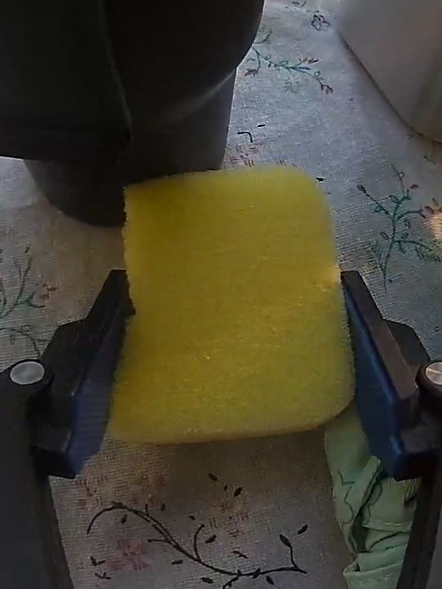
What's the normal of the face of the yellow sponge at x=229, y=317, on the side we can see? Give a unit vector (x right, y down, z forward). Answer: (-0.03, -0.28, -0.96)
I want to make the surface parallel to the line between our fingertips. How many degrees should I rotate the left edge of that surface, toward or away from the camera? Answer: Turn it 1° toward the camera.
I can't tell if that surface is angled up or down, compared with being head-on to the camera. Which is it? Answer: Up.
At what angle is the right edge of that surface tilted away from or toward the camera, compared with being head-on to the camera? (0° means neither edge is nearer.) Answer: 1° toward the camera.
